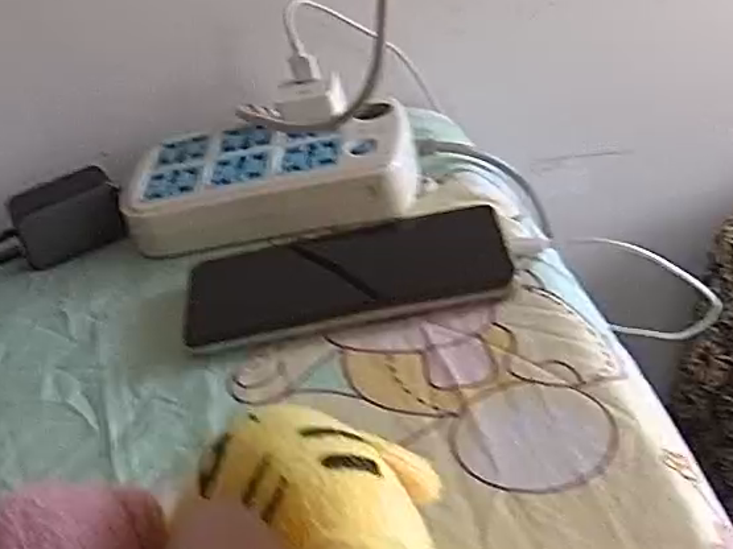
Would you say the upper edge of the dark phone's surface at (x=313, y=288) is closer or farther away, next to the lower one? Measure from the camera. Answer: Farther away
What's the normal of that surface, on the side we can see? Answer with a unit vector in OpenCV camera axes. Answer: (-0.18, -0.82, -0.54)
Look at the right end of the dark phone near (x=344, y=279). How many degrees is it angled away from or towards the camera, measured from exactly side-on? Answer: 3° towards the camera
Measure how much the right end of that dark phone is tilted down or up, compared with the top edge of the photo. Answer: 12° up
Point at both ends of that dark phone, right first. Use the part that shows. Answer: (x=511, y=246) and (x=178, y=317)
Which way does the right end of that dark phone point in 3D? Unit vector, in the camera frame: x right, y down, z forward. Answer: (0.98, -0.22, -0.03)
